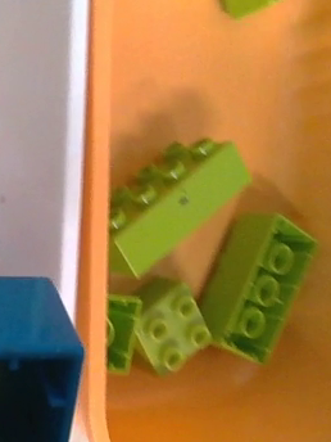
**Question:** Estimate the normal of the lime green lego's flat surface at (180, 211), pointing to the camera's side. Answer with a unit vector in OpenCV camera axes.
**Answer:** [0.63, 0.05, -0.78]

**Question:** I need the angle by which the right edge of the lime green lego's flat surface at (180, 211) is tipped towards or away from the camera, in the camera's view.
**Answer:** 40 deg away from the camera

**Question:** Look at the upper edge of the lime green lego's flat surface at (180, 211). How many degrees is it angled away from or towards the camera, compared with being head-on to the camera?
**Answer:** 3 deg towards the camera

